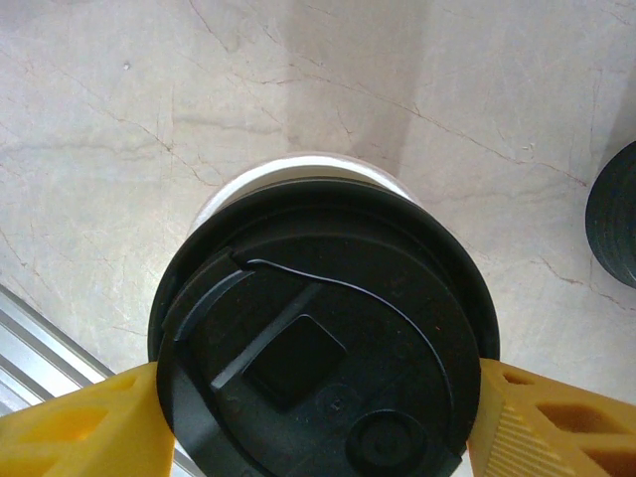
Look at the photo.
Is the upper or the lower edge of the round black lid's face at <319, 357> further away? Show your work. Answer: Normal (right, down, forward): x=-0.03, y=0.15, z=-0.99
Result: the lower edge
